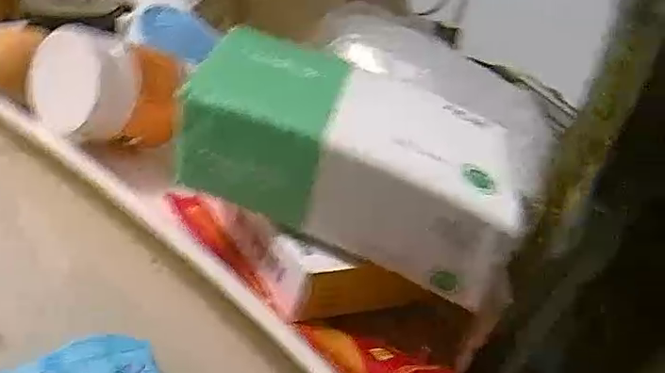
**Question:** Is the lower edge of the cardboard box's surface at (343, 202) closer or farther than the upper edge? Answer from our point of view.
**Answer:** Farther

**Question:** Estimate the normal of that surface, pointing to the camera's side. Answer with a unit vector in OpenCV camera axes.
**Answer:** x=-0.19, y=0.45, z=-0.87

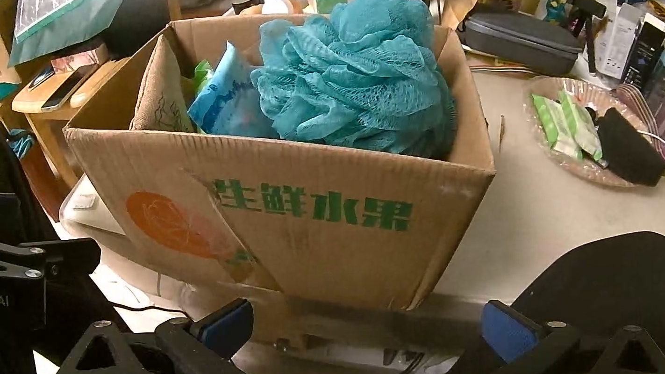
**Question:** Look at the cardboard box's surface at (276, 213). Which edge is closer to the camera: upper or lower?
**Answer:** Upper

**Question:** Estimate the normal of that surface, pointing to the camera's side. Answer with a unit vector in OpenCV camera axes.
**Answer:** x=-0.18, y=0.73, z=-0.66

